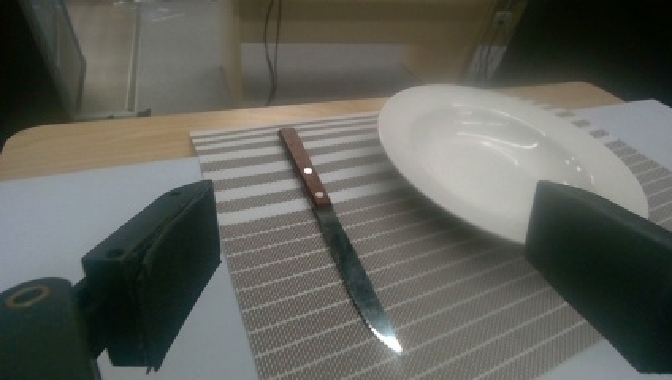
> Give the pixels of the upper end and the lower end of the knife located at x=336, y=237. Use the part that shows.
x=285, y=128 and x=392, y=355
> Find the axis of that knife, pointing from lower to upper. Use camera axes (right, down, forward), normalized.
(-0.37, -0.70, 0.61)
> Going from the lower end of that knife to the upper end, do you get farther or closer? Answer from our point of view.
Farther
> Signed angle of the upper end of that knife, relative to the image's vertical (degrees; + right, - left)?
-25
